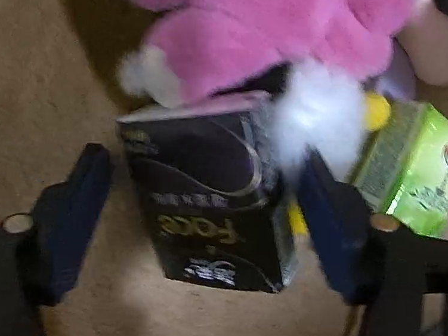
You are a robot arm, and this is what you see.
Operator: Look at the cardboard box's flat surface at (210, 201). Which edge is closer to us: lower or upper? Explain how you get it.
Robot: Normal (right, down, forward): [-0.33, 0.43, -0.84]
Result: upper
